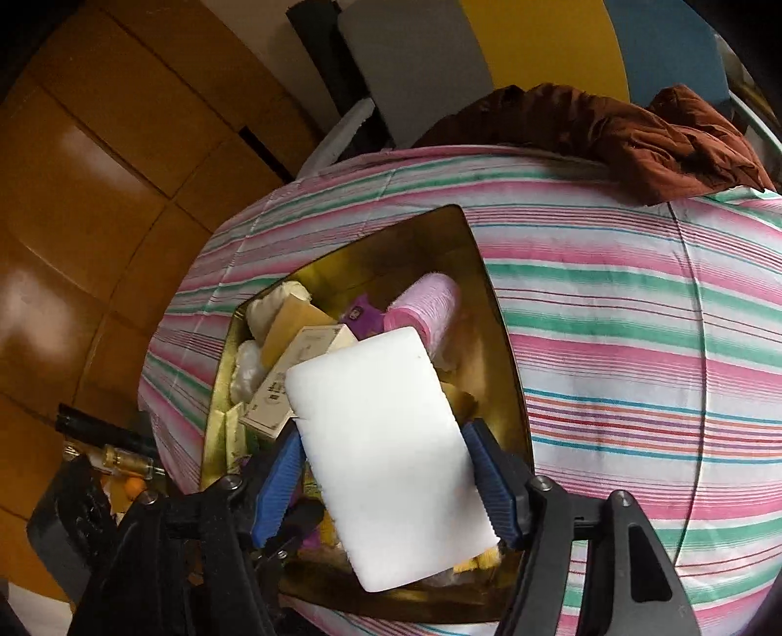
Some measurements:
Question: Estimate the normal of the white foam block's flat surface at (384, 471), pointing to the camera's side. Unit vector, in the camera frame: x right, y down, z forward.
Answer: [0.06, -0.42, -0.91]

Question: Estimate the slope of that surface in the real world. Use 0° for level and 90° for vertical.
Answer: 31°

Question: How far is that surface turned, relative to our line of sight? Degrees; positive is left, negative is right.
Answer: -2

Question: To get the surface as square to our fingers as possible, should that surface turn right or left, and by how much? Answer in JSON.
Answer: {"turn": "left", "degrees": 2}

